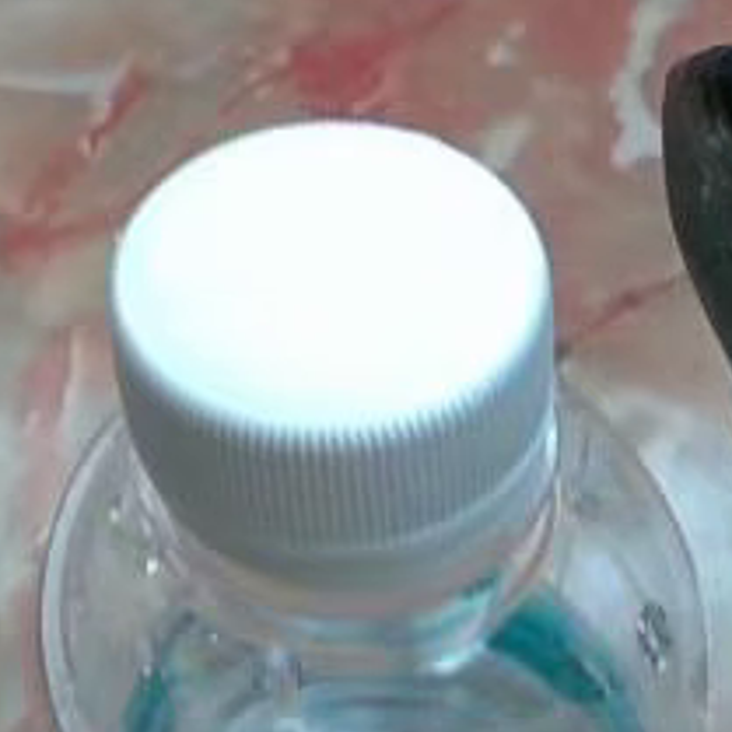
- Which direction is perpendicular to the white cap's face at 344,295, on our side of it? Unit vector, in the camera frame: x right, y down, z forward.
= [-0.07, -0.62, -0.78]
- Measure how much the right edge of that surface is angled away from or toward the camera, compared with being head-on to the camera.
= toward by 6°
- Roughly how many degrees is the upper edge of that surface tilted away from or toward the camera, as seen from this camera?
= away by 41°
